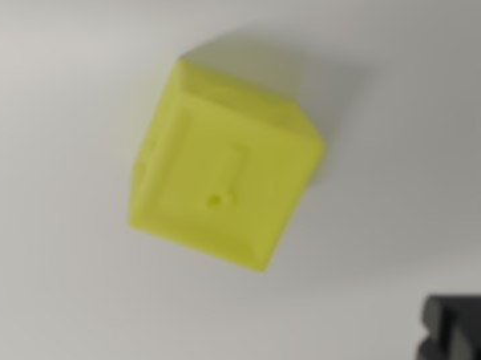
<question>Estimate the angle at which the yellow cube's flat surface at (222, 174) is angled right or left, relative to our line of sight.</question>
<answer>5° right</answer>
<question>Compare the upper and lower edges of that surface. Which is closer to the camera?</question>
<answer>Upper</answer>
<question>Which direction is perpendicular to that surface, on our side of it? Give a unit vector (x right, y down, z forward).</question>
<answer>[0.11, 0.37, -0.92]</answer>
